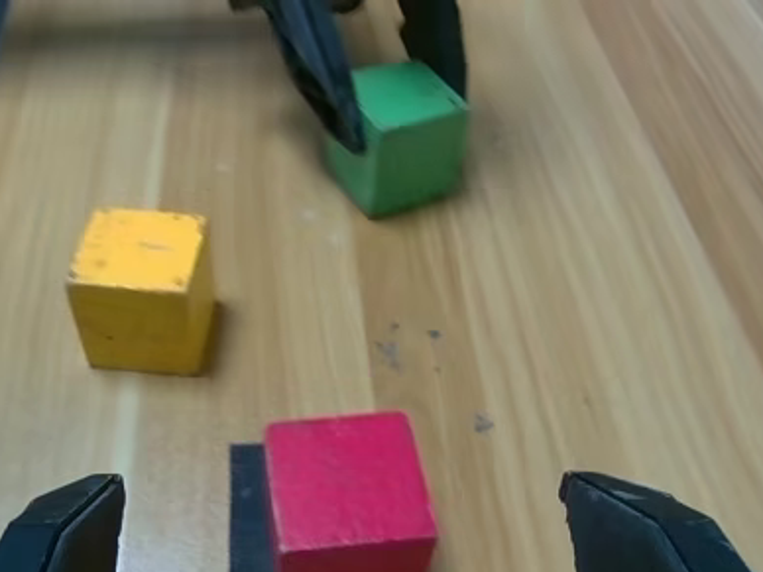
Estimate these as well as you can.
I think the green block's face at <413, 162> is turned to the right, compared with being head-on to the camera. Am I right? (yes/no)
Yes.

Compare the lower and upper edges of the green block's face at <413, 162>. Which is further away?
Lower.

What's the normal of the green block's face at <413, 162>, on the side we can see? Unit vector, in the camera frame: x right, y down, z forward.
x=0.48, y=0.60, z=-0.64

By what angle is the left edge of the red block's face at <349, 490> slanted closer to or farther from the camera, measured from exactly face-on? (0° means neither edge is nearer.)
Closer by 7 deg.

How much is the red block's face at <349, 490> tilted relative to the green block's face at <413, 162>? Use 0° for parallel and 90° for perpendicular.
84 deg.

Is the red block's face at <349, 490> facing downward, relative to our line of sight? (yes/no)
No.

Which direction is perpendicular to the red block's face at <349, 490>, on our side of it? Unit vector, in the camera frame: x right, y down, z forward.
x=0.13, y=-0.69, z=-0.71

